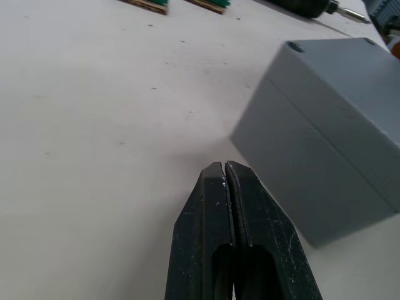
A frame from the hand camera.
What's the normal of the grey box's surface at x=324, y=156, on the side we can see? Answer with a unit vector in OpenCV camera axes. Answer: [-0.79, 0.26, -0.56]
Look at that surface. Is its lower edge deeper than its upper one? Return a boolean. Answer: true
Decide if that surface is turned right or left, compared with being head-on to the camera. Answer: left
